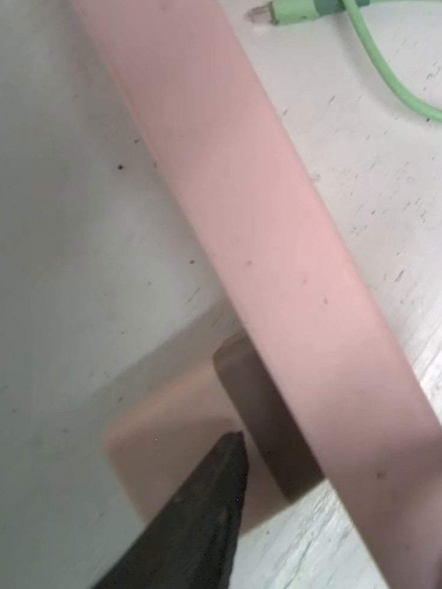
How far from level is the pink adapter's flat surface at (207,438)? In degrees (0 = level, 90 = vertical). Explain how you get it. Normal (right, down, forward): [-0.37, 0.10, -0.92]
Up: [-0.18, 0.09, -0.98]
Result: 11 degrees
